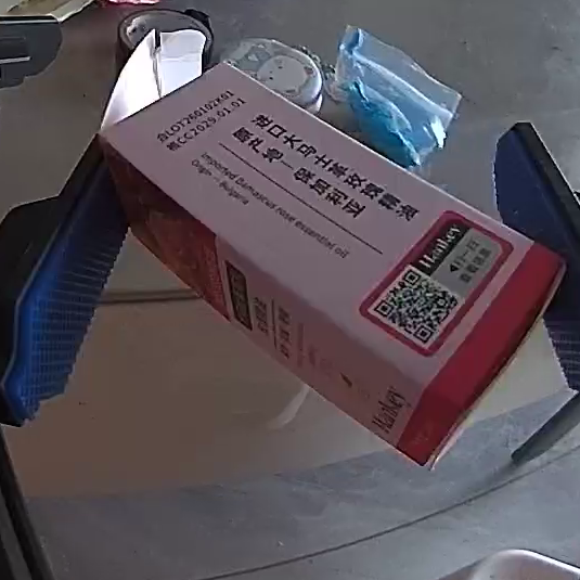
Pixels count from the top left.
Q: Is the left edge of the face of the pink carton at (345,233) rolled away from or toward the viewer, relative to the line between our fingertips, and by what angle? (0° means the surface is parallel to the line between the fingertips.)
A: 1 deg toward the viewer
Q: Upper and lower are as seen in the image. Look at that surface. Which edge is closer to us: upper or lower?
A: The lower edge
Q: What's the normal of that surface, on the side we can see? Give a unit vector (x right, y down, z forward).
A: [-0.01, -0.45, -0.89]
